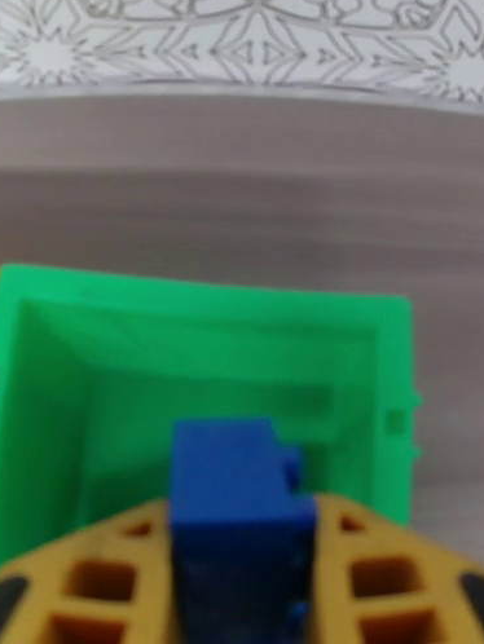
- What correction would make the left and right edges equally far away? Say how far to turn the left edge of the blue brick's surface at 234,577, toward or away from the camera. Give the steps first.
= Normal (right, down, forward): [0.11, 0.37, -0.92]
Result: Turn it away from the camera by 9°.
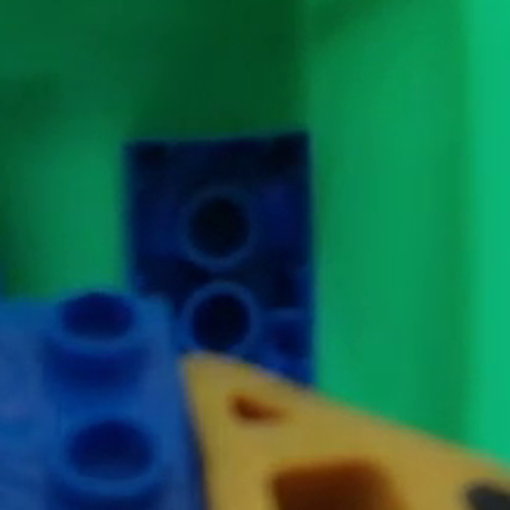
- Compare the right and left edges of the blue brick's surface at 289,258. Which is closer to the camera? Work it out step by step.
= Normal (right, down, forward): [0.16, 0.11, -0.98]
Result: Left.
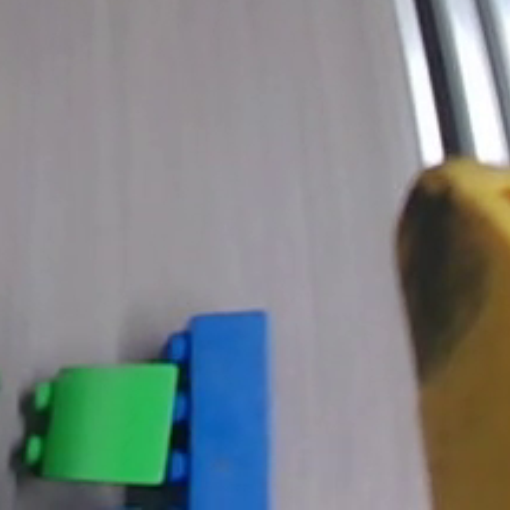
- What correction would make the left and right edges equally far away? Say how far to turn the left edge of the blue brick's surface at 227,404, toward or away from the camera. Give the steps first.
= Normal (right, down, forward): [0.19, -0.26, -0.95]
Result: Turn it away from the camera by 10°.
